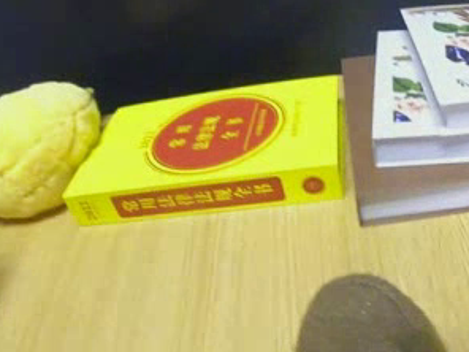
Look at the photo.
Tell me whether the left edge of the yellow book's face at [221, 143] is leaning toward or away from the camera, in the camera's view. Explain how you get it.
Normal (right, down, forward): (-0.26, -0.76, -0.60)
Result: Away.
